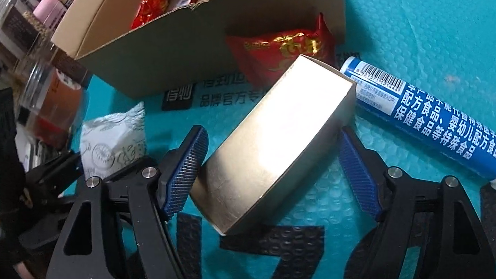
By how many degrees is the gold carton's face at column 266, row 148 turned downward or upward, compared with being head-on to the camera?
11 deg up.
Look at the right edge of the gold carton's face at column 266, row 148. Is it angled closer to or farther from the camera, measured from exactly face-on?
Closer.
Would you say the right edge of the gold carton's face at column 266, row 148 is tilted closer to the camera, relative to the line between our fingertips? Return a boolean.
True
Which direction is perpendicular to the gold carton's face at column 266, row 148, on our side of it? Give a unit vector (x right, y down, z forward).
(-0.39, -0.22, -0.90)
